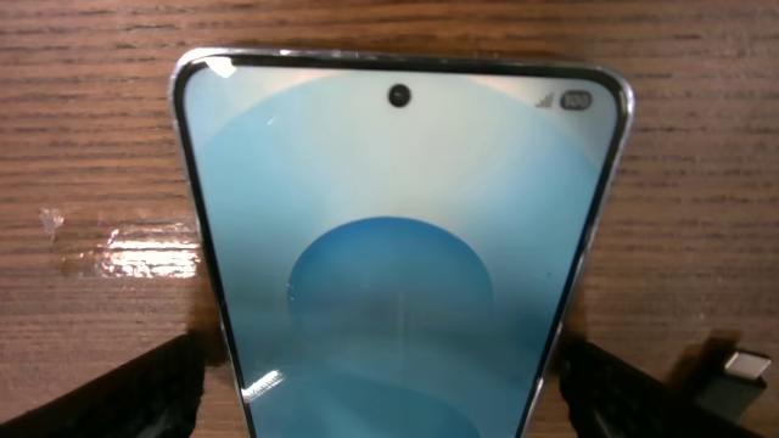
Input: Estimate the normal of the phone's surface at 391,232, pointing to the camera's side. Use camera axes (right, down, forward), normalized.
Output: (-0.02, 0.46, -0.89)
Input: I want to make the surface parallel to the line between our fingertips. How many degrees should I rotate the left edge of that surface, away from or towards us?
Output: Turn it towards us by 1 degree
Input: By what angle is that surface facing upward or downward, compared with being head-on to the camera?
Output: Downward by 30 degrees
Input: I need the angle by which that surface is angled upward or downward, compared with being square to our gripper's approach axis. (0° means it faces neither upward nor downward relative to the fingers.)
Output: Downward by 2 degrees
